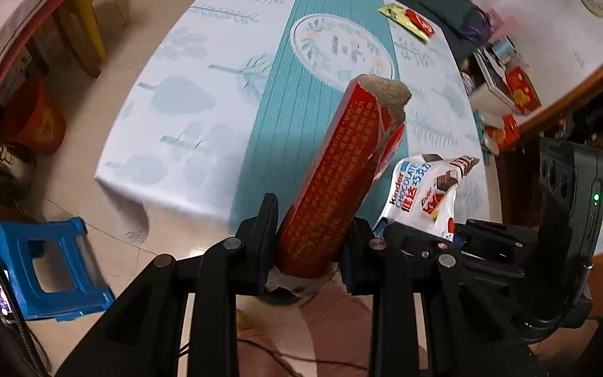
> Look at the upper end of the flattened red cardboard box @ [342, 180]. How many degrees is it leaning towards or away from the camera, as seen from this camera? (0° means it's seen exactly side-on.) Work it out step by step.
Ends: upper [387, 76]; lower [290, 280]
Axis, lower to upper (right, down, forward): (0.38, -0.87, -0.32)
Result: towards the camera by 16°
